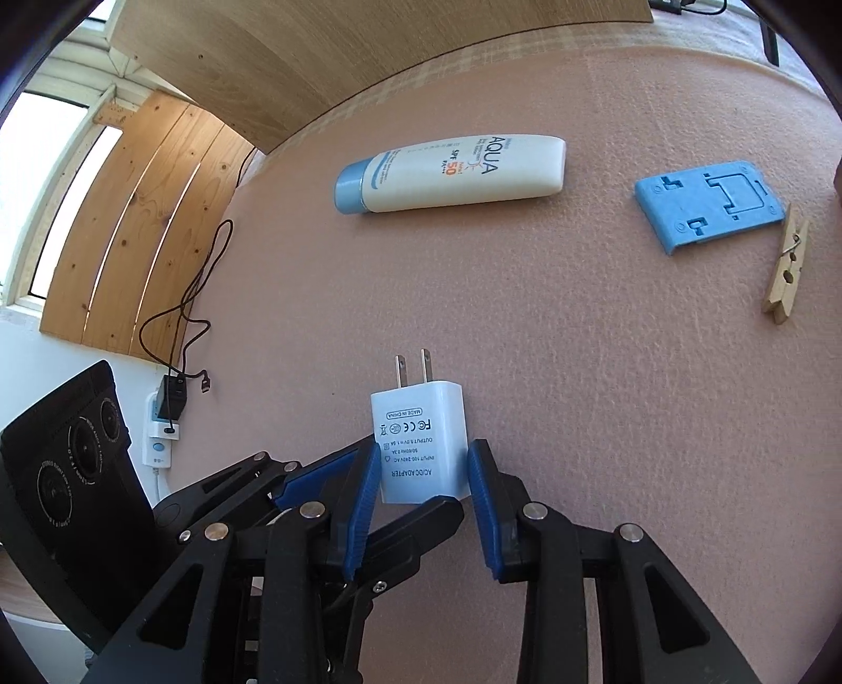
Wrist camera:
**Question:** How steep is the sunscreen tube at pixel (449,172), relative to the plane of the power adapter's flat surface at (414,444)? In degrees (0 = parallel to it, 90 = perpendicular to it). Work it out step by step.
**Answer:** Ends: right (568,165); left (332,195)
Axis, left to right (right, down, forward): x=0.83, y=0.13, z=-0.54
Other normal: x=-0.51, y=-0.20, z=-0.84
Result: 0 deg.

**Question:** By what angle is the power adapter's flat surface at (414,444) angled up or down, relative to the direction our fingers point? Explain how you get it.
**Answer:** Normal (right, down, forward): x=-0.51, y=-0.20, z=-0.84
Fingers: x=0.00, y=-0.19, z=0.98
Result: 24 deg up.

